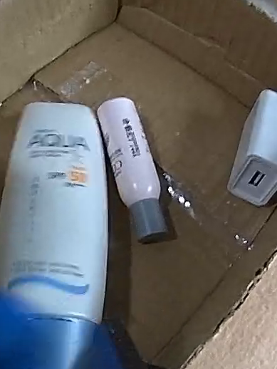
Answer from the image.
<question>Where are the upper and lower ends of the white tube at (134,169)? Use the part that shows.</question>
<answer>(112,98) and (153,241)</answer>
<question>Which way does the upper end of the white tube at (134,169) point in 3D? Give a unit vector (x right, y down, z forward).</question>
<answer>x=-0.25, y=-0.91, z=0.33</answer>
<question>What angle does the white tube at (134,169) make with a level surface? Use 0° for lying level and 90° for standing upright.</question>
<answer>9 deg</answer>
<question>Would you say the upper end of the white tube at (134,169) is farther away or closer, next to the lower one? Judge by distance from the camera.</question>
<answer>farther away</answer>
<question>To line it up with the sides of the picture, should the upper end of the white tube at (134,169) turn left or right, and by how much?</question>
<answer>turn it right by 16 deg</answer>
